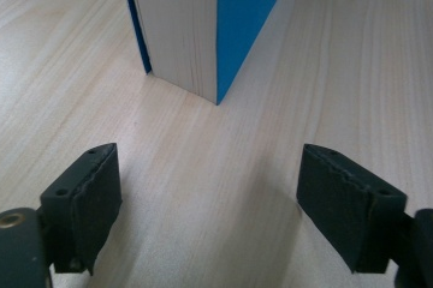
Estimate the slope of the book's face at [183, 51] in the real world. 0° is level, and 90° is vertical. 90 degrees.
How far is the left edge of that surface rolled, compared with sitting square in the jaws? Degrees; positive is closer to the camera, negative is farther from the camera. -30
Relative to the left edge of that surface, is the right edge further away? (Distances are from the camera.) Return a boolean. False
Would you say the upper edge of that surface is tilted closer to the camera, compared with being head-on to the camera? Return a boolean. True
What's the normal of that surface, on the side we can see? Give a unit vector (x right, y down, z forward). (-0.44, 0.74, -0.50)
